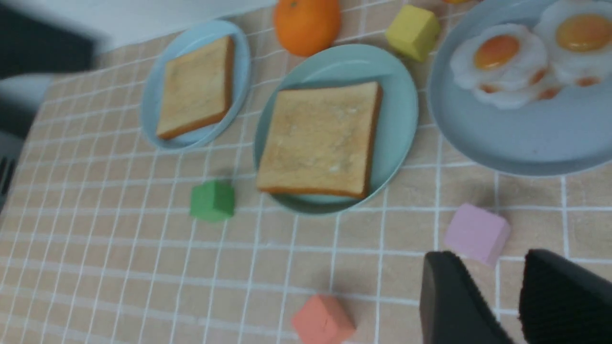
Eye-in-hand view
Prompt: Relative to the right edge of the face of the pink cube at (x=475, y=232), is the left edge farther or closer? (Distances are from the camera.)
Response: Farther.

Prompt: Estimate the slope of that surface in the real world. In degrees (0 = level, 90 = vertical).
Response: 2 degrees.

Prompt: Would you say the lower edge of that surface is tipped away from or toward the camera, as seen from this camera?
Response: Toward the camera.

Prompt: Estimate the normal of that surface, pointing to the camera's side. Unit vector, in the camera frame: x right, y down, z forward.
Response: x=-0.53, y=-0.31, z=-0.79

